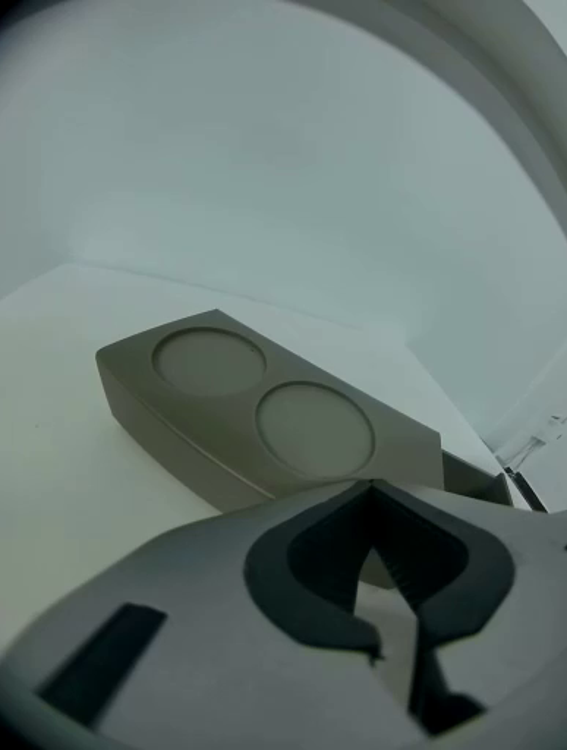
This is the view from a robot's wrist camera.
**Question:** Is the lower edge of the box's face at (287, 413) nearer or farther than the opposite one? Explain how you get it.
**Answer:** Normal (right, down, forward): [0.21, -0.74, -0.64]
Result: Nearer

